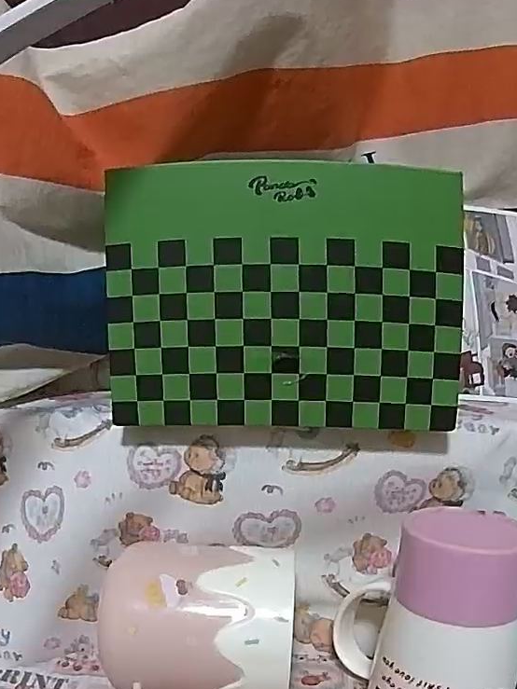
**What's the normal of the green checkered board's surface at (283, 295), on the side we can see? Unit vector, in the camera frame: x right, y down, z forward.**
x=-0.03, y=0.08, z=-1.00

